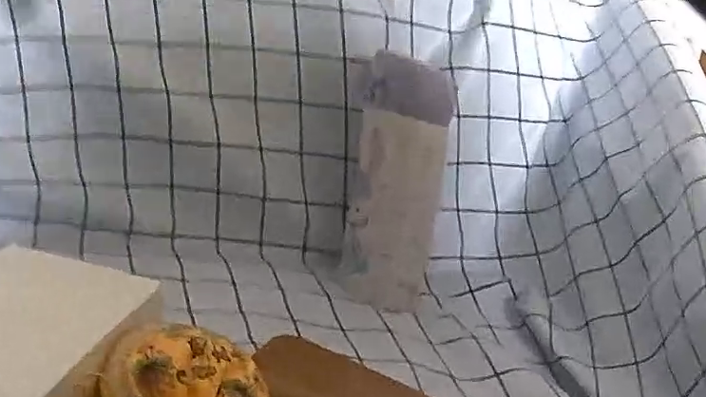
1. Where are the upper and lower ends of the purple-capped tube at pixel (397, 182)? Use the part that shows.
(409, 56) and (376, 309)
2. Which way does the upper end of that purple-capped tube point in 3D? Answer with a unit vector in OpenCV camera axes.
(0.18, -0.95, -0.25)
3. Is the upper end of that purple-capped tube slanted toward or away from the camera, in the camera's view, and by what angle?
13 degrees toward.
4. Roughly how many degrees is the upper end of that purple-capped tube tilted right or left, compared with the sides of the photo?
8 degrees right.
